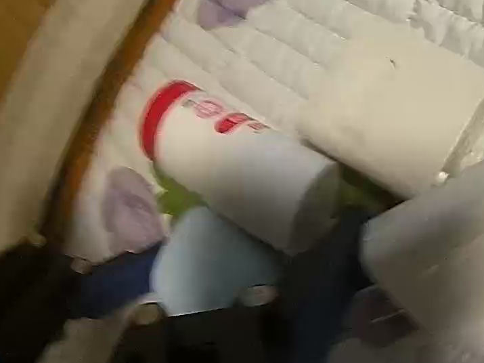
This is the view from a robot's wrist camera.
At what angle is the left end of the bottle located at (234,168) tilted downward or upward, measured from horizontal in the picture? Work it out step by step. Ends: left (145,106); right (330,221)
Result: up by 32 degrees
